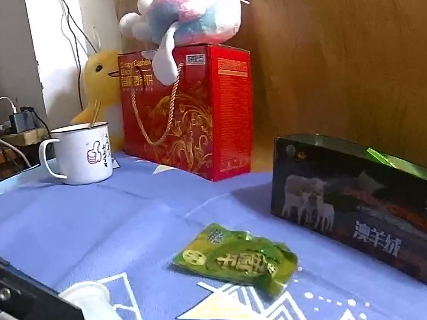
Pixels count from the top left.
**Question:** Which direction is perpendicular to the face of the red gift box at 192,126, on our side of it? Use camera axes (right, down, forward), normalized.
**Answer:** (-0.61, 0.16, -0.78)

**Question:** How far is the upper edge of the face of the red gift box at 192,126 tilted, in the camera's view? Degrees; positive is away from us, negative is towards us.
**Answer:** -8

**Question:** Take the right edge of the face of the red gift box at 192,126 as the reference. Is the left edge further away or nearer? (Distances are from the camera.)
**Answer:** Further away.

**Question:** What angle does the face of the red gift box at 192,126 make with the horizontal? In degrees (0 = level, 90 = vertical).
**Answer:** 87 degrees.

